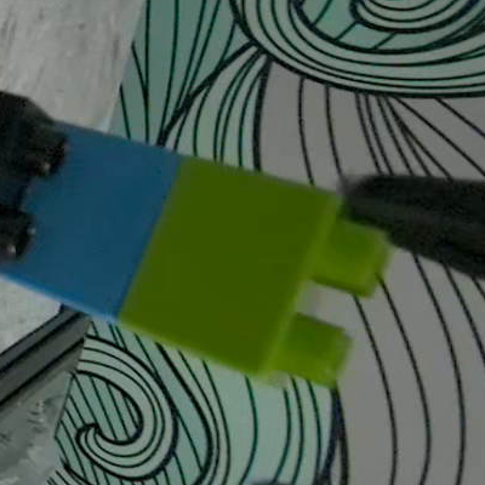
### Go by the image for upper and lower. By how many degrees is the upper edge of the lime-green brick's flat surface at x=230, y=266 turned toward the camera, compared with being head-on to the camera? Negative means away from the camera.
-8

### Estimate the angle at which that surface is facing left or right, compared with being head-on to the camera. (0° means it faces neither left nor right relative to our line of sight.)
1° left

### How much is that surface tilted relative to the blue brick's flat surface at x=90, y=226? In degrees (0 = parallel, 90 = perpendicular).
9°

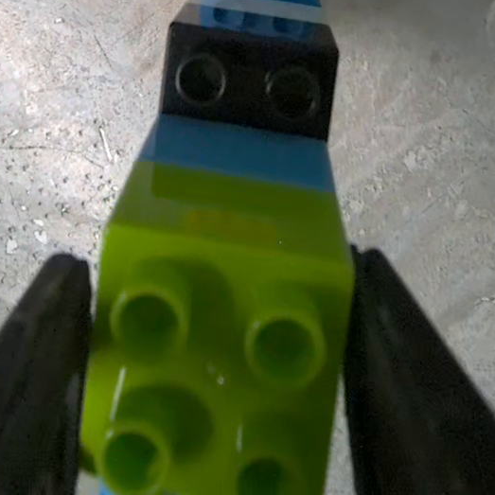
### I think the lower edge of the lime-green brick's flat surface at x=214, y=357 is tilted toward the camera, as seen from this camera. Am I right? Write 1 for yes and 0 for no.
0

